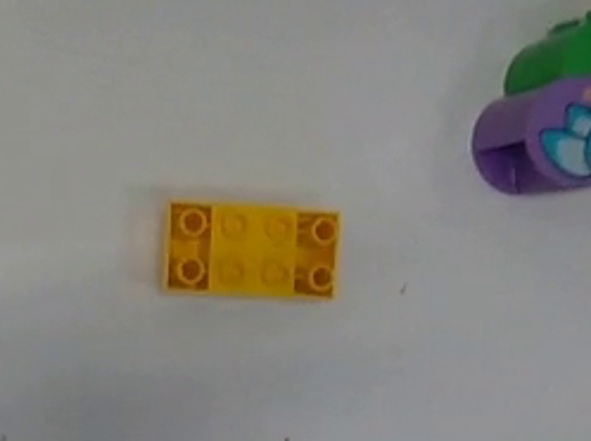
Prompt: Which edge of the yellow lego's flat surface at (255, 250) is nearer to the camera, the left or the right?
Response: left

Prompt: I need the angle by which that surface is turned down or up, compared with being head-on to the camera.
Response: 4 deg up

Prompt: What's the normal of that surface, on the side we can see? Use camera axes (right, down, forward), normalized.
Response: [0.39, -0.10, -0.92]

